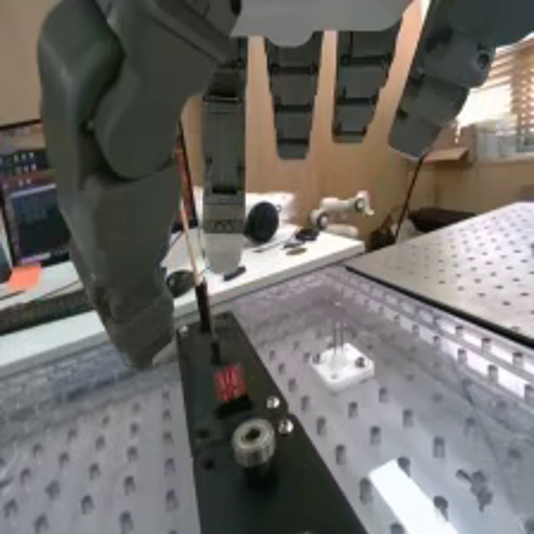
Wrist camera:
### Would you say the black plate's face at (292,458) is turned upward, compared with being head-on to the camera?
Yes

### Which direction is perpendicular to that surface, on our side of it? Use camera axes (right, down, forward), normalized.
[-0.16, -0.96, -0.23]

